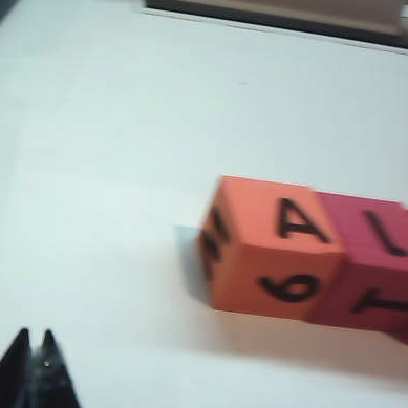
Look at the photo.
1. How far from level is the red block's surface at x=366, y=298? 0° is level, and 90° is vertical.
89 deg
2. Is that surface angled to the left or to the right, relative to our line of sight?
Right
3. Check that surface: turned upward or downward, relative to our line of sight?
Down
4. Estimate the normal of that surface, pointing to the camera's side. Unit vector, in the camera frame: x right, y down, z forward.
[0.12, 0.69, -0.71]
